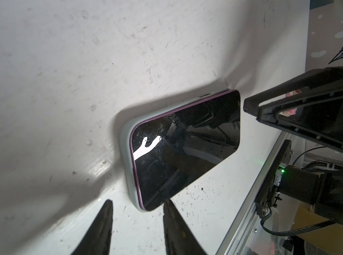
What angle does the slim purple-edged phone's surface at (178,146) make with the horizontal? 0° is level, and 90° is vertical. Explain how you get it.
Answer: Normal (right, down, forward): [0.68, 0.21, -0.70]
Up: [0.72, 0.20, -0.67]
Result: 3 degrees
